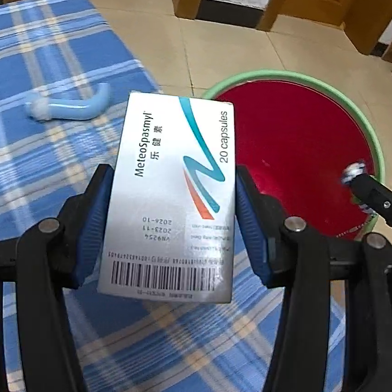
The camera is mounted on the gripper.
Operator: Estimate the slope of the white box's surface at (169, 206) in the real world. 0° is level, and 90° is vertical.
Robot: 12 deg
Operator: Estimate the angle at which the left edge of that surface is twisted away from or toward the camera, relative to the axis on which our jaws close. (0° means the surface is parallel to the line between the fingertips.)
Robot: toward by 3 deg
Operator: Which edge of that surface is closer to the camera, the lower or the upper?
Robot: lower
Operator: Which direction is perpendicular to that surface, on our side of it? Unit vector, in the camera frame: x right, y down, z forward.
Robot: x=0.14, y=-0.25, z=-0.96
